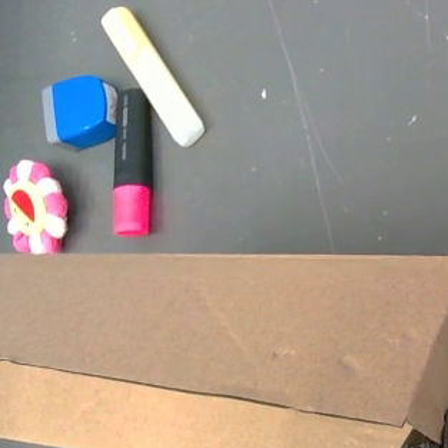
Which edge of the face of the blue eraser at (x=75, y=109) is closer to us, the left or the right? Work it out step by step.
Normal (right, down, forward): (-0.56, -0.21, -0.80)
Result: Right
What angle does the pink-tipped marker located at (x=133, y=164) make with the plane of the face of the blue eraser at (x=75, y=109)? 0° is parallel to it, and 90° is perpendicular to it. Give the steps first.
Ends: upper (x=134, y=87); lower (x=132, y=236)
Axis, lower to upper (right, down, forward): (0.03, -0.96, 0.29)
Other normal: (-0.56, -0.21, -0.80)
Result: 3 deg
